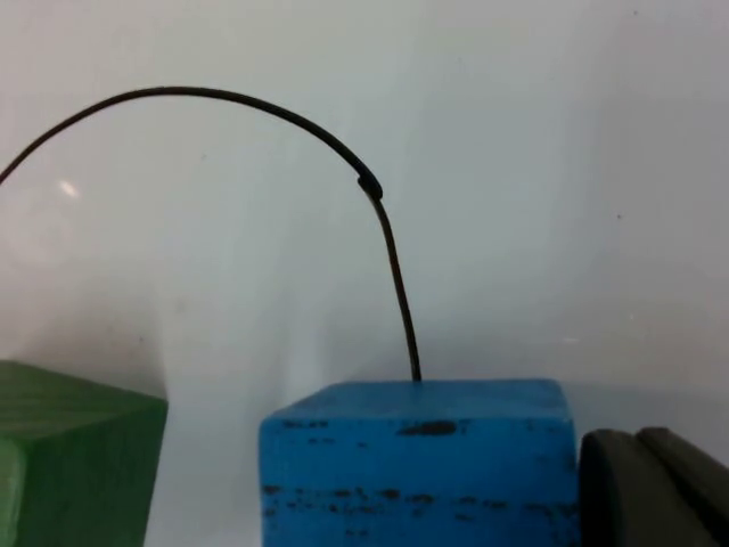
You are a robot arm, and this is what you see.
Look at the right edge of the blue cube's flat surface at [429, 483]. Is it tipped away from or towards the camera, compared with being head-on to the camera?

towards

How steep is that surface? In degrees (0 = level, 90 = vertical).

1°

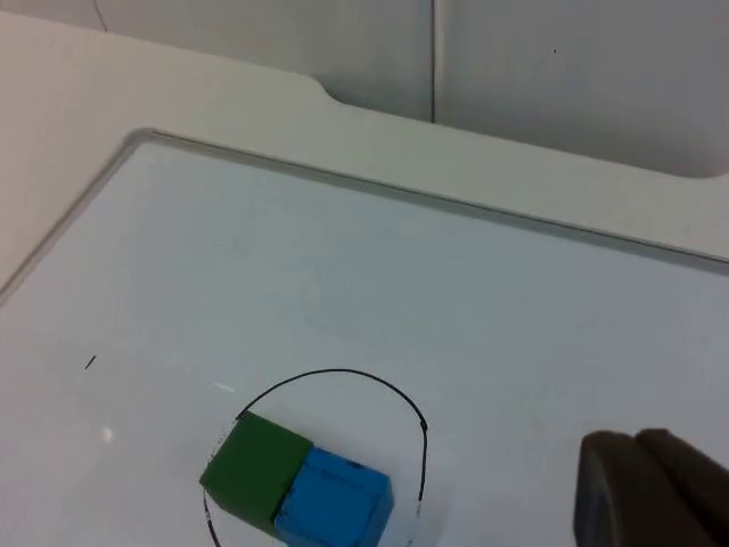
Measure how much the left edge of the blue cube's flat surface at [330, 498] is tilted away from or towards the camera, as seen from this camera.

9° away

